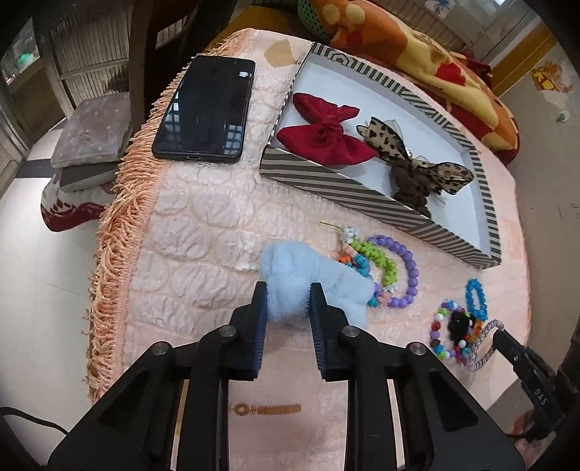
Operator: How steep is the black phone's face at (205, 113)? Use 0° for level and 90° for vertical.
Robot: 1°
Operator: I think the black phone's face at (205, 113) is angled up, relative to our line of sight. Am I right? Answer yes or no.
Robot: yes
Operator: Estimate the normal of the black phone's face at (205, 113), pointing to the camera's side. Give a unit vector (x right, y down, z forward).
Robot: (0.29, -0.27, -0.92)
